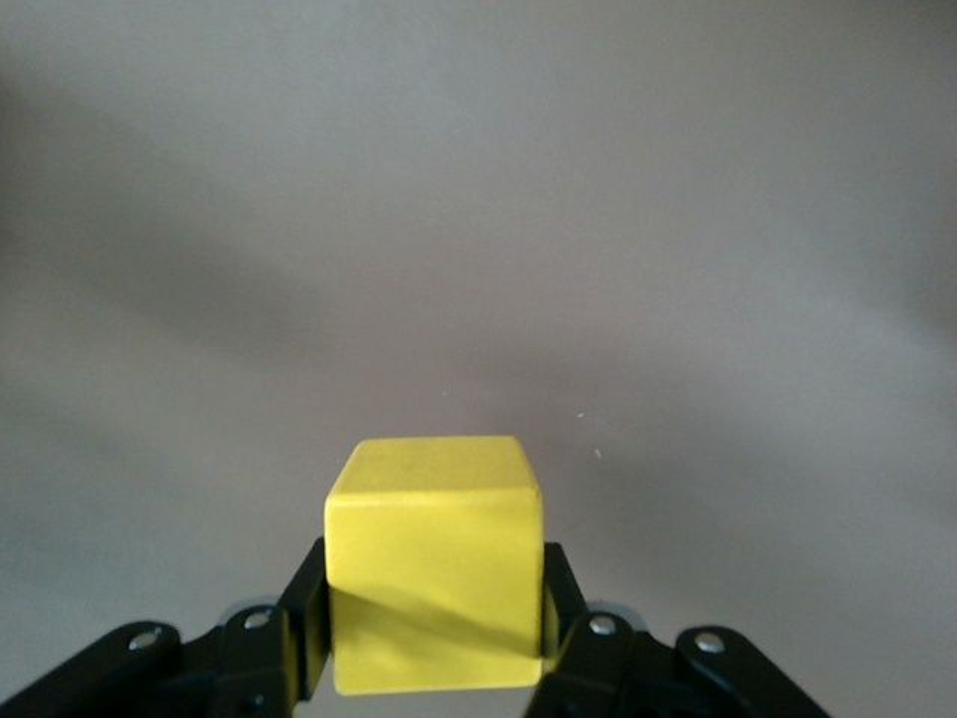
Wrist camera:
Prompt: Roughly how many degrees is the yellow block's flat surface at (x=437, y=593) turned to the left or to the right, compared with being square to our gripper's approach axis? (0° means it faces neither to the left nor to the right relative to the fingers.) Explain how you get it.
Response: Normal (right, down, forward): (0.07, 0.08, -0.99)
Fingers: (0.00, -0.11, 0.99)
Result: 4° right

